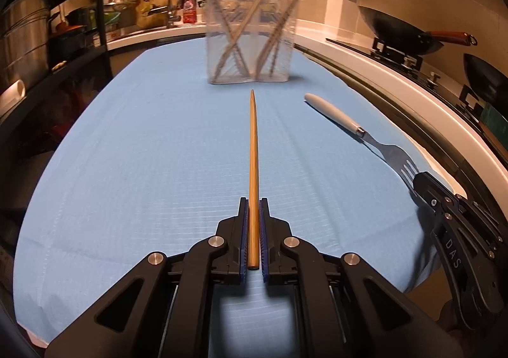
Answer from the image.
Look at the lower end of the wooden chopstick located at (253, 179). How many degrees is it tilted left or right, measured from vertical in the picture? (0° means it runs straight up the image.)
0°.
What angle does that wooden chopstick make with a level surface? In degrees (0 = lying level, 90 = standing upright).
2°.
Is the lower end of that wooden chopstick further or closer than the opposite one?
Closer.
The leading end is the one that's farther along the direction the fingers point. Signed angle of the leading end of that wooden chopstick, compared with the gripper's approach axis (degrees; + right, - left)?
0
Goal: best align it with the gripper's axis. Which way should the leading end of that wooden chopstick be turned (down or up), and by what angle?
Turn it down by 24°.
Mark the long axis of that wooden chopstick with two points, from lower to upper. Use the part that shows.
(254, 269) and (253, 89)
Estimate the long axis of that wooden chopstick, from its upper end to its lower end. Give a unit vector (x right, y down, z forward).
[0.00, 0.73, -0.68]
